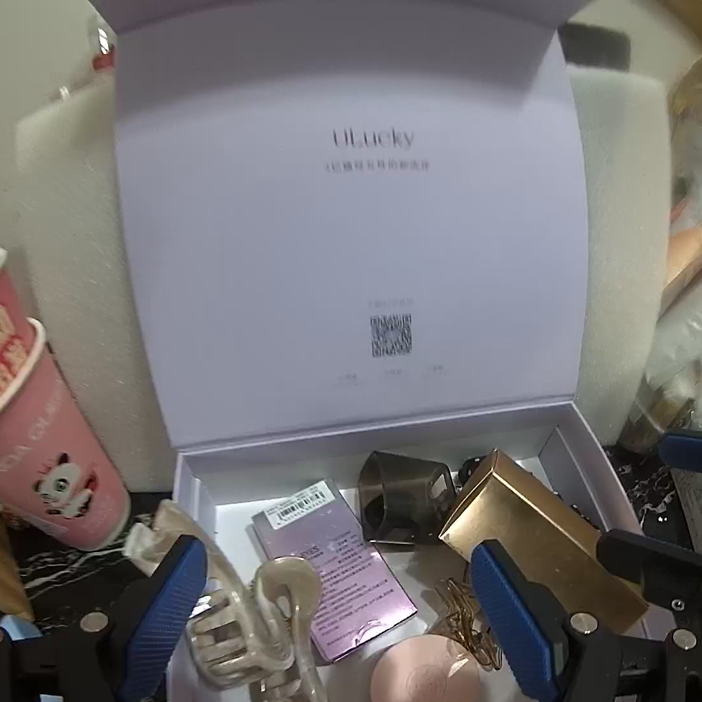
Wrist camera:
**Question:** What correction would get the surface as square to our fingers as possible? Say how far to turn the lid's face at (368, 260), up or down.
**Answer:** turn it up by 12 deg

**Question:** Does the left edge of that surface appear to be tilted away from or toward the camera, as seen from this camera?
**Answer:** toward the camera

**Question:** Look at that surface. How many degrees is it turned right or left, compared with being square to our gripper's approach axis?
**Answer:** right by 5 deg

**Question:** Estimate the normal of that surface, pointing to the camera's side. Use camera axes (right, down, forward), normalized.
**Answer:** (0.14, 0.27, -0.95)

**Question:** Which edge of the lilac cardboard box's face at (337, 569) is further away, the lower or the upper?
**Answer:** the upper edge

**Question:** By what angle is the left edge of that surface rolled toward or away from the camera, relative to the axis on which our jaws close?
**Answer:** away from the camera by 3 deg

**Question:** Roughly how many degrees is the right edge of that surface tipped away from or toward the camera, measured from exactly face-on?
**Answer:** toward the camera by 2 deg

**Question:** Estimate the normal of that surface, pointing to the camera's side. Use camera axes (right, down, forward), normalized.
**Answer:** (-0.01, -0.75, -0.66)

